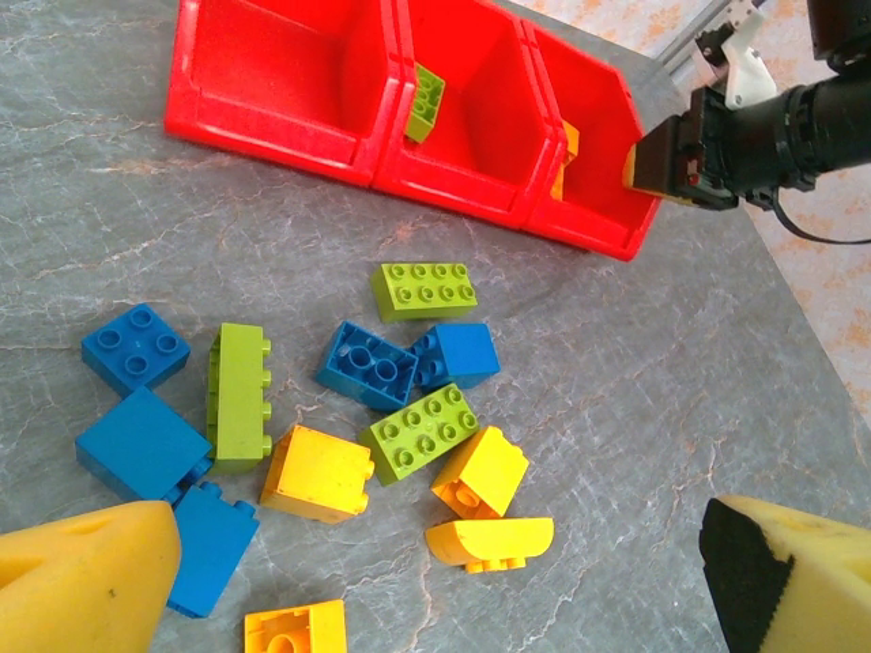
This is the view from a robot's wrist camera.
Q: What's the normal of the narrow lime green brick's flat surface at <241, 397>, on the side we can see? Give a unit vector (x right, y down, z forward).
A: (0.50, -0.43, -0.75)
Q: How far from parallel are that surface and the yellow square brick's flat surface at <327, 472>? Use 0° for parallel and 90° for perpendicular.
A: 1°
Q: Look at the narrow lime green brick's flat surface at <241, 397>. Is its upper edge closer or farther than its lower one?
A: Farther
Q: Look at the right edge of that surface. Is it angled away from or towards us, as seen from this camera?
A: Away from us
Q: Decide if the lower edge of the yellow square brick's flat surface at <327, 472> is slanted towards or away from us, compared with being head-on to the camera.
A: Towards us
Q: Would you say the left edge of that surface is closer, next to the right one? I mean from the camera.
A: Yes
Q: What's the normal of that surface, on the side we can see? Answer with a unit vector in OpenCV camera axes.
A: (0.50, -0.42, -0.76)
